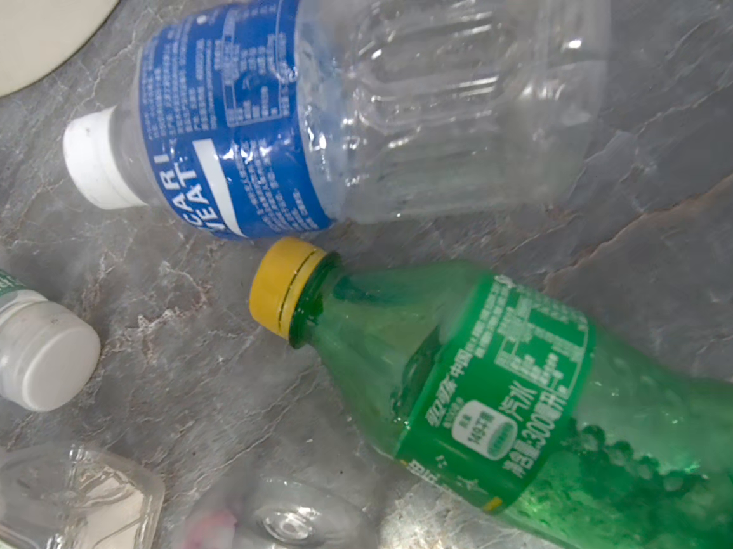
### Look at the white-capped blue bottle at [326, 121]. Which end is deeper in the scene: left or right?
The left end.

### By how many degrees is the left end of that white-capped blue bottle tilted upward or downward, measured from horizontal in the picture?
Downward by 5 deg.

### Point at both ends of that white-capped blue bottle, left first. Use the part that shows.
[61, 147] and [602, 95]

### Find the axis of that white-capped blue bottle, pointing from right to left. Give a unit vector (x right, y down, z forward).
x=-0.99, y=0.02, z=0.10

